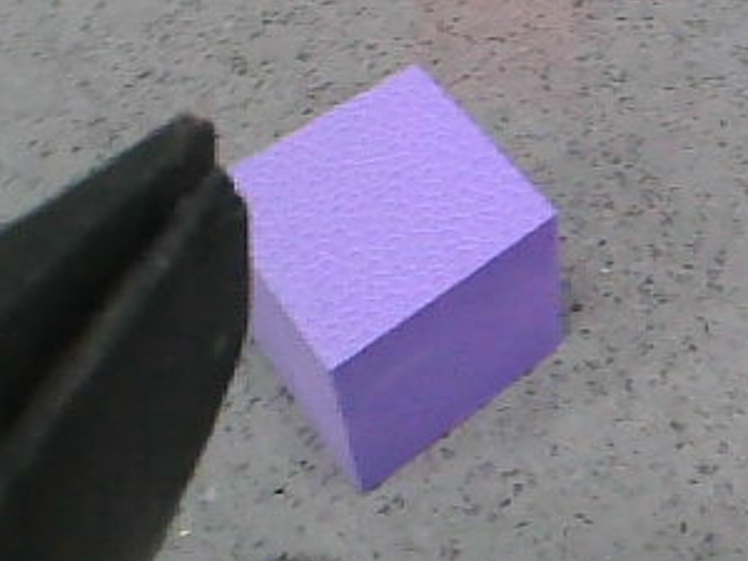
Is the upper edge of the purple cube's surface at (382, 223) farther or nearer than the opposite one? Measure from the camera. farther
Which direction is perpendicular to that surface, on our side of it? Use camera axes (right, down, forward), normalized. [-0.13, -0.53, -0.84]
